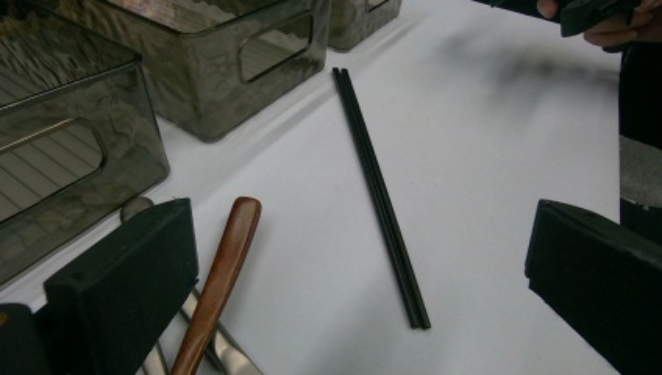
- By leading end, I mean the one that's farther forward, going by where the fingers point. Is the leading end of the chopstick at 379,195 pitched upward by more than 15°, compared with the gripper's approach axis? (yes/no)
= yes
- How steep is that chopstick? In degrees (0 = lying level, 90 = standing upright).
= 0°
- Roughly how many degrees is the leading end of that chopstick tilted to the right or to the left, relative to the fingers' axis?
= left by 10°
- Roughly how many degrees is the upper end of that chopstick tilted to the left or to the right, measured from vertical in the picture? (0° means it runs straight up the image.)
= left by 18°
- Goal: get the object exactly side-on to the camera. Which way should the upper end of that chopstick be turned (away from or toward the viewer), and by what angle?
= turn it toward the viewer by 45°
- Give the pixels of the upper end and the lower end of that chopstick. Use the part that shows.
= 338,66 and 421,330
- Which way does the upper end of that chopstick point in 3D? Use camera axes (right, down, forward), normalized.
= x=-0.14, y=-0.74, z=0.66
